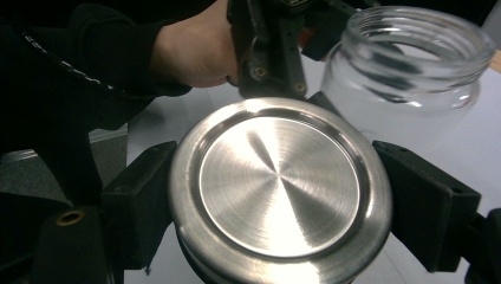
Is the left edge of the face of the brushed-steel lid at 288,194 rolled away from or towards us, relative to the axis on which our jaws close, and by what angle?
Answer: 1° away
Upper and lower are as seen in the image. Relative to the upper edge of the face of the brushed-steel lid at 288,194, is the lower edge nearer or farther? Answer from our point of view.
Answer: nearer
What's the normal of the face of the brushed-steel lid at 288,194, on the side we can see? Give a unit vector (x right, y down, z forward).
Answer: x=-0.01, y=-0.53, z=-0.85
